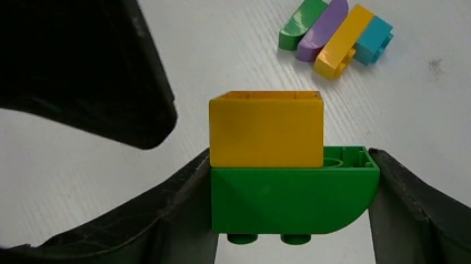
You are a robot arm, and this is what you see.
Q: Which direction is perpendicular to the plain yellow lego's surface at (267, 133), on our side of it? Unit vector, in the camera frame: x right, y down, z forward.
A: x=-0.14, y=0.18, z=-0.97
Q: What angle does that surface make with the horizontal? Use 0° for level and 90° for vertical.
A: 23 degrees.
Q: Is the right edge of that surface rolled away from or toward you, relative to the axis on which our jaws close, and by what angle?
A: 0 degrees.
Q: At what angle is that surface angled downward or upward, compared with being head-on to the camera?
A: Down by 11 degrees.
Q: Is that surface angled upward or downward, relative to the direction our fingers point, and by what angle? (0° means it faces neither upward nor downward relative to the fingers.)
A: Up by 43 degrees.
